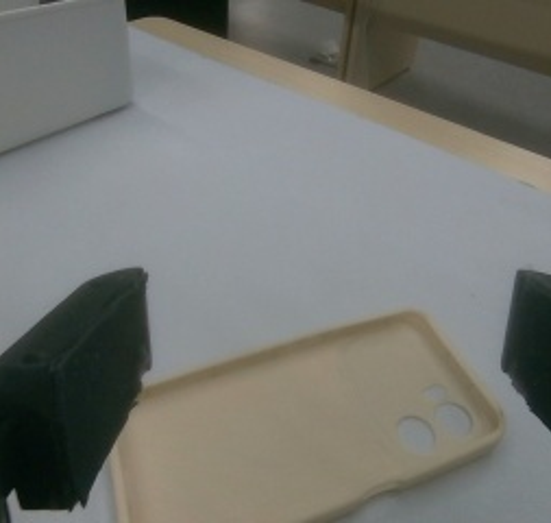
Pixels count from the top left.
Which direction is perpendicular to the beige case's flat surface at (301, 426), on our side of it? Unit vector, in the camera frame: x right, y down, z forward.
x=0.04, y=-0.71, z=-0.70
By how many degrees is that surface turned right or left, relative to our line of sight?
5° right
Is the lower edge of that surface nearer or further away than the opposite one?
Nearer
